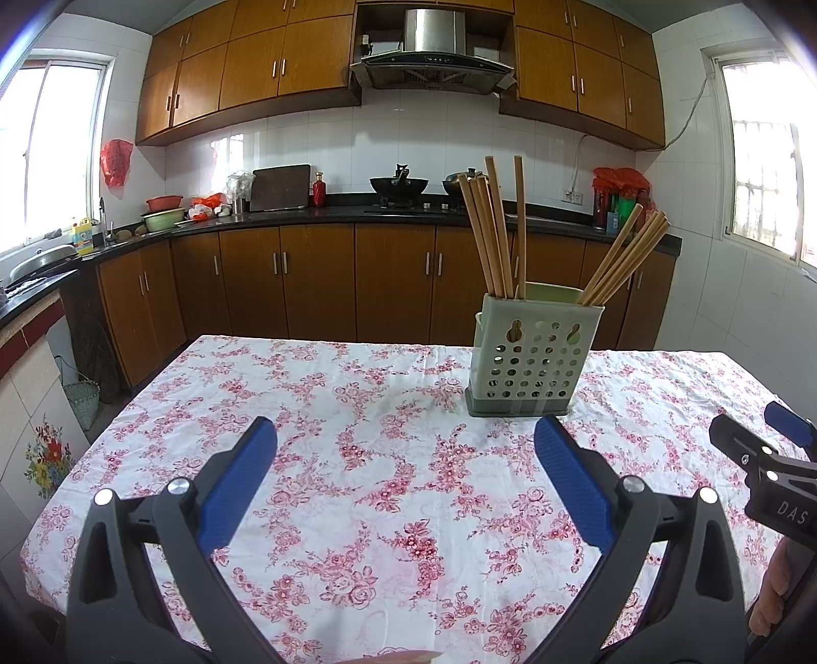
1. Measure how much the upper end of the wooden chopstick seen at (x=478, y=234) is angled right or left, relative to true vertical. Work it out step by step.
Ends: upper (x=461, y=173); lower (x=492, y=296)
Axis, lower to upper (right, down, forward): [-0.33, -0.67, -0.67]
Up: [0.05, -0.90, -0.42]
Result: 18 degrees left
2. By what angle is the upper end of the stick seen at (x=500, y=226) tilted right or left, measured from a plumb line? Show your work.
Ends: upper (x=488, y=155); lower (x=509, y=297)
Axis, lower to upper (right, down, forward): [-0.28, -0.69, -0.66]
Up: [0.05, -0.90, -0.42]
Result: 14 degrees left
